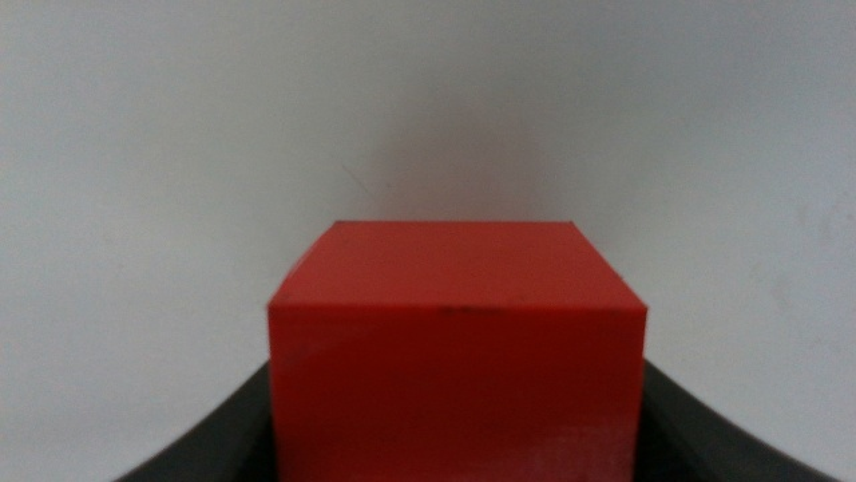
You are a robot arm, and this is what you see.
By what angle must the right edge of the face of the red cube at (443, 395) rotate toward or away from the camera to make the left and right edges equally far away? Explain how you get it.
Normal (right, down, forward): (0.06, 0.26, -0.96)
Result: turn it toward the camera by 5 deg
